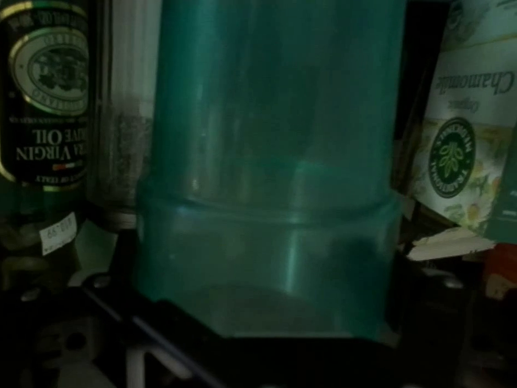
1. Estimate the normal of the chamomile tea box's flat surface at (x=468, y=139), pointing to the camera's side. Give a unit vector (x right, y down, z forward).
(-0.99, -0.10, -0.13)
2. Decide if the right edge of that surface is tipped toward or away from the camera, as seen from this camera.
Toward.
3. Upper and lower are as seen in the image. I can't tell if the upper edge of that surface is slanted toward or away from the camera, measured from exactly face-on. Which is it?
Away.
